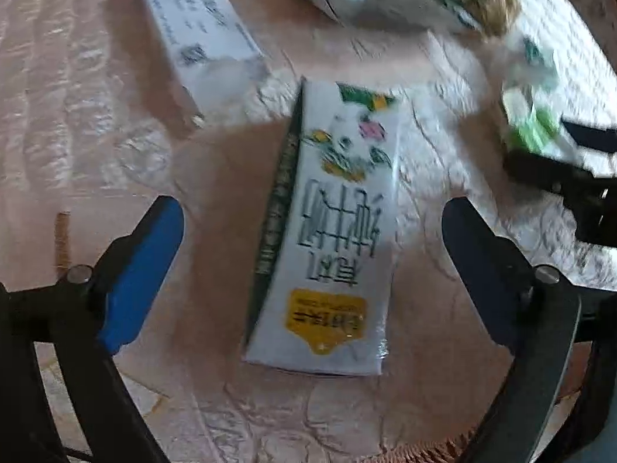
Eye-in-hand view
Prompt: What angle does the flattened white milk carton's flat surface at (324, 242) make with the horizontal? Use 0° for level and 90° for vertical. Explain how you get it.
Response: Normal (right, down, forward): [0.18, -0.21, -0.96]
Up: [0.20, -0.21, -0.96]
Result: 1 degree

